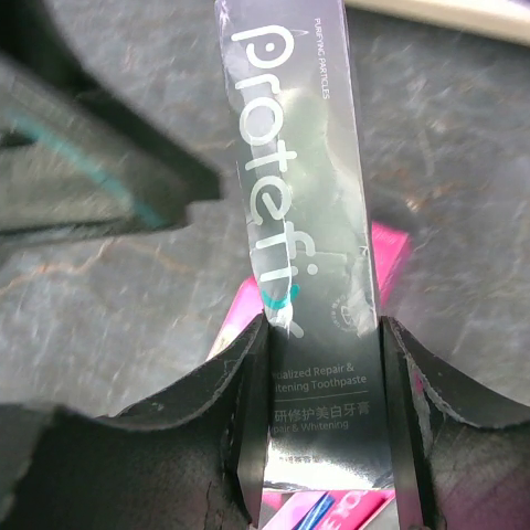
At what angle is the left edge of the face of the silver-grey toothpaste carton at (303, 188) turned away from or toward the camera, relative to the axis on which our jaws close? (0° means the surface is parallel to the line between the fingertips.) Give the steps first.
Normal (right, down, forward): x=-0.28, y=-0.07, z=-0.96
Line between the fingertips: x=0.99, y=-0.01, z=-0.16
Result: 7° away from the camera

